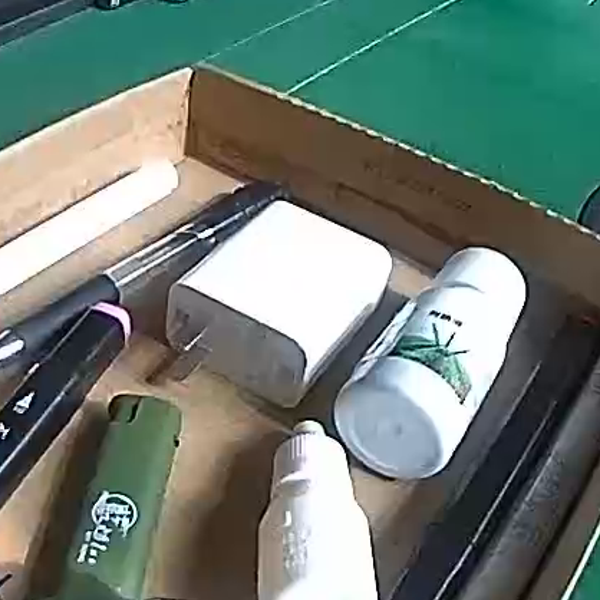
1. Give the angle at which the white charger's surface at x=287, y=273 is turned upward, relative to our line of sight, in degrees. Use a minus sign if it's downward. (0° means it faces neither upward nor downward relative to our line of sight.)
50
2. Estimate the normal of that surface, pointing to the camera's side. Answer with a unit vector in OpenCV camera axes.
(0.18, -0.74, -0.65)
